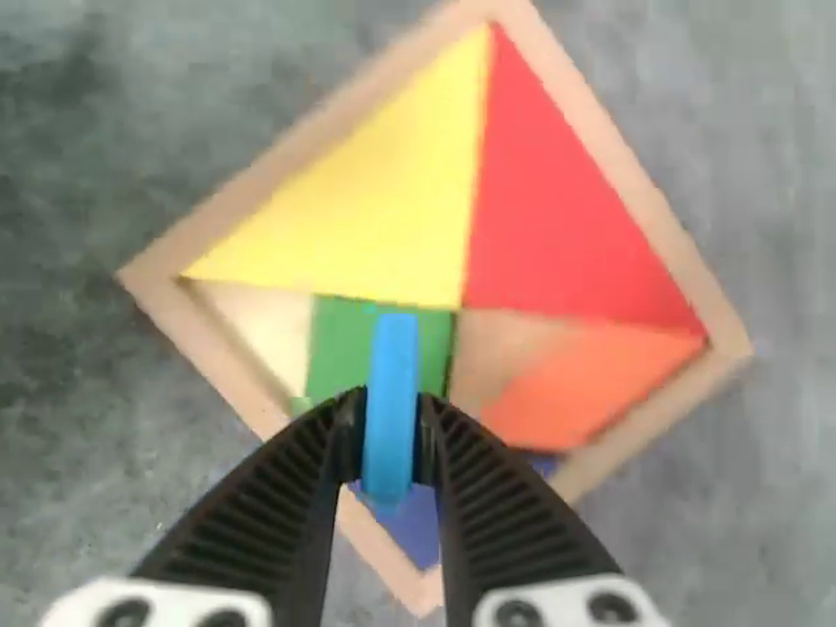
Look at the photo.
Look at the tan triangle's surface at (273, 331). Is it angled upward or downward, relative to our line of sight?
Downward.
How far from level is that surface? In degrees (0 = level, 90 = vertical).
3 deg.
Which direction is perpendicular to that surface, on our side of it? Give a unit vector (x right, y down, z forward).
[0.10, 0.19, -0.98]
